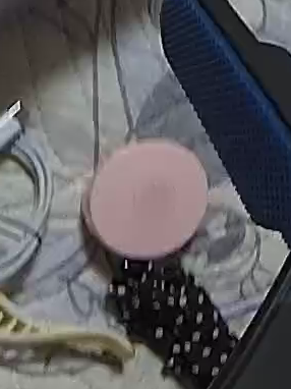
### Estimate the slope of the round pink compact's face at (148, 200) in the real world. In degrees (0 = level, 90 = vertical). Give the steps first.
Normal (right, down, forward): (0.31, -0.01, -0.95)
Up: (0.36, -0.03, -0.93)
Result: 3 degrees

